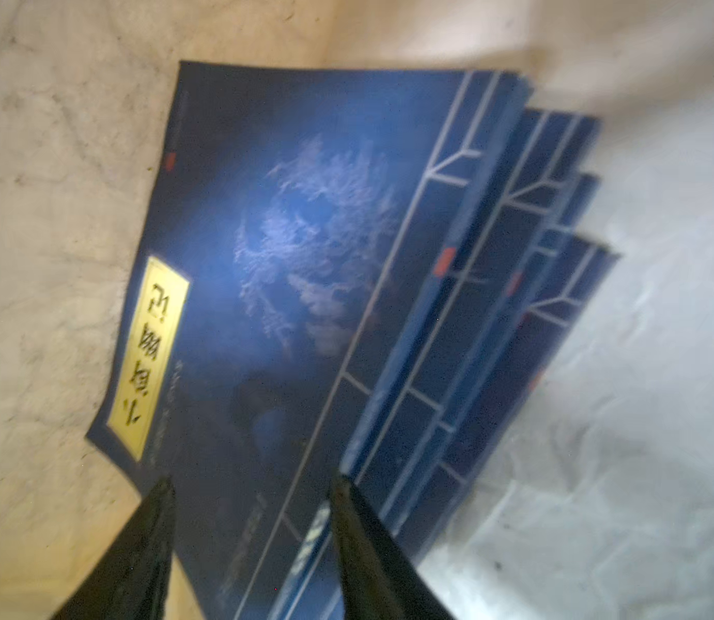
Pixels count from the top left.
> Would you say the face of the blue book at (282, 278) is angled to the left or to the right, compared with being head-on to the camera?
left
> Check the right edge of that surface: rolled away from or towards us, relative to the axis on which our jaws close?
towards
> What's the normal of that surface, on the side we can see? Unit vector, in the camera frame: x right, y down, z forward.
x=-0.41, y=0.02, z=-0.91
